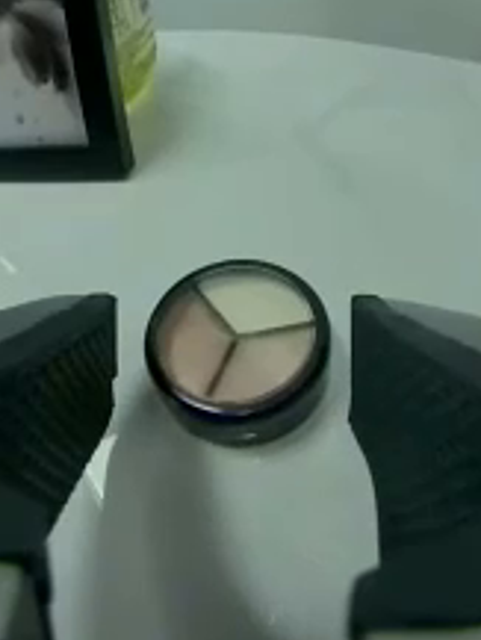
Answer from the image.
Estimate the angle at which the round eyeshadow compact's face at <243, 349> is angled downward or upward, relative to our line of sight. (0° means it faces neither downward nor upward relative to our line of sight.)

27 degrees upward

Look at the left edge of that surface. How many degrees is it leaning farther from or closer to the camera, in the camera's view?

8 degrees farther from the camera

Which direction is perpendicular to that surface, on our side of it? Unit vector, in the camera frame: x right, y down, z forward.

x=-0.13, y=-0.51, z=-0.85

